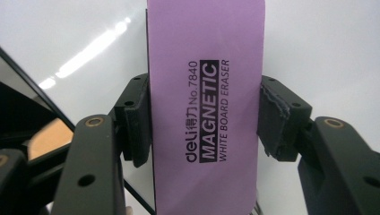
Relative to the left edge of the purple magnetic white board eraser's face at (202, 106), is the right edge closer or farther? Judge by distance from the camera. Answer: Farther.
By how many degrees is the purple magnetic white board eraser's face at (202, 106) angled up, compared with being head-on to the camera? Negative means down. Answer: -7
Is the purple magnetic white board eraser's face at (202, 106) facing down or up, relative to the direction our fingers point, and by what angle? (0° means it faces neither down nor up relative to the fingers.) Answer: Up by 10°.
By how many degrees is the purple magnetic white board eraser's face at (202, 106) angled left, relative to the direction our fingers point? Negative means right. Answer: -6
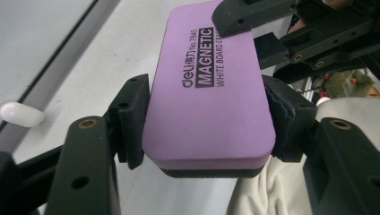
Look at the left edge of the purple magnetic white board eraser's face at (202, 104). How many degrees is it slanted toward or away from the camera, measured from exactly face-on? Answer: Away by 7°.
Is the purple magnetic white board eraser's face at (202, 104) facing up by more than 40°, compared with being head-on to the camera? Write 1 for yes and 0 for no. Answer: 0
